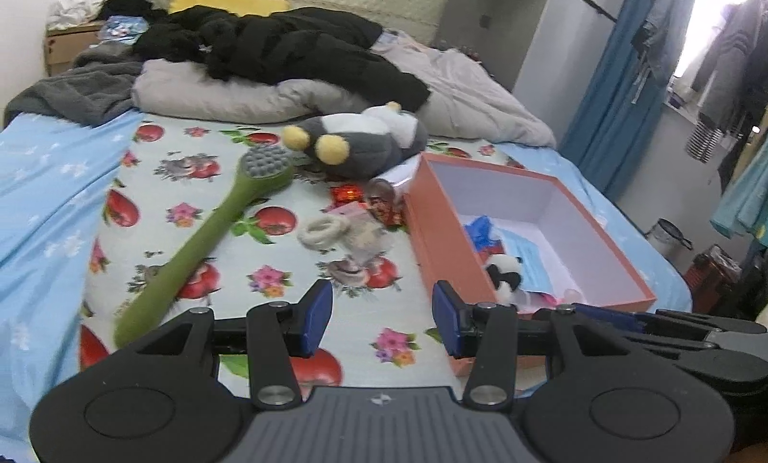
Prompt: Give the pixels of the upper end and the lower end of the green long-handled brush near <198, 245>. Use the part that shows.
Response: <286, 146> and <119, 350>

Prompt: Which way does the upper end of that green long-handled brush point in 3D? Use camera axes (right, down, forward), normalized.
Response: x=0.16, y=-0.59, z=0.79

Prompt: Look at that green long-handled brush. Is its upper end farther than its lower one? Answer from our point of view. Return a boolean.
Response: true

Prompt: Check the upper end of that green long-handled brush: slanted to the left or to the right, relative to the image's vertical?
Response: right

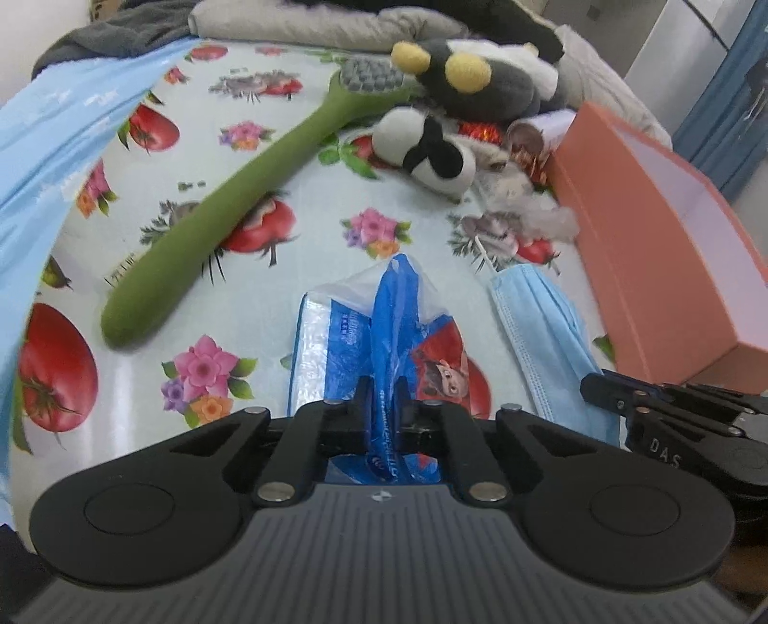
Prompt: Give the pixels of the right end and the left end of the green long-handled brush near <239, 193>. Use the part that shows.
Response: <396, 67> and <110, 346>

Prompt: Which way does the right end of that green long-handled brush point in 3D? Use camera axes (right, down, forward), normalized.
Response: x=0.35, y=-0.75, z=0.56

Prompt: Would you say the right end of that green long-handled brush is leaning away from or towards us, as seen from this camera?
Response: away

